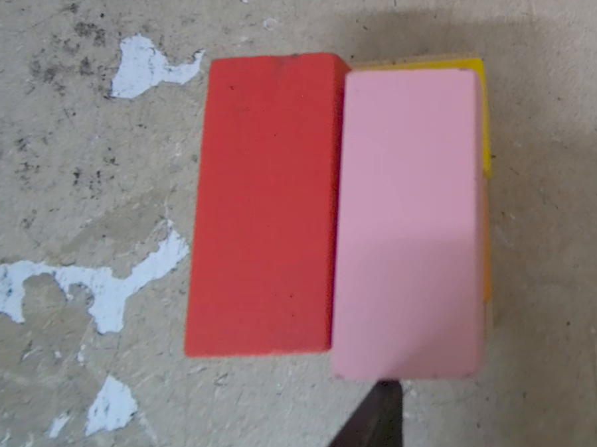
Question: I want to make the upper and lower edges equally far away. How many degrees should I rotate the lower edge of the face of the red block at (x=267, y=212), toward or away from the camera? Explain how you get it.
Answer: Normal (right, down, forward): (-0.49, -0.06, -0.87)
Result: turn it away from the camera by 5°

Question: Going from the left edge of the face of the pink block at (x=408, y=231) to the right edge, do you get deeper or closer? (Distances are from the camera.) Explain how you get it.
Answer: Normal (right, down, forward): (-0.46, -0.05, -0.89)
Result: closer

